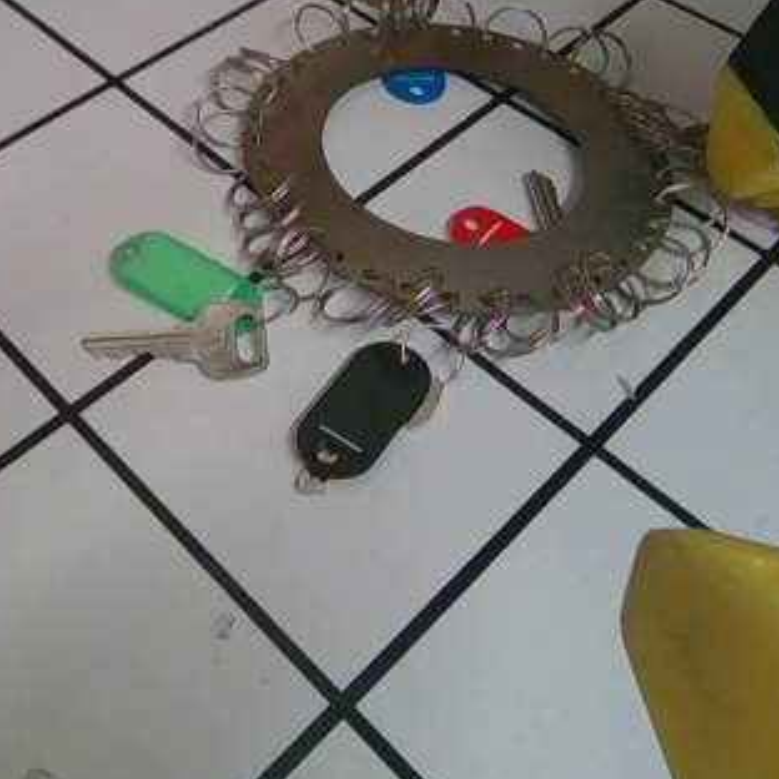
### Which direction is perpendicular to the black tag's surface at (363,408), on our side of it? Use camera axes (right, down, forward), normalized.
[0.19, -0.52, -0.83]

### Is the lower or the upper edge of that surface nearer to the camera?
Lower

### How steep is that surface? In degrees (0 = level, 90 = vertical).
1°

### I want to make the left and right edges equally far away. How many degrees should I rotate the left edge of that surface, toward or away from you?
Turn it 12° away from me

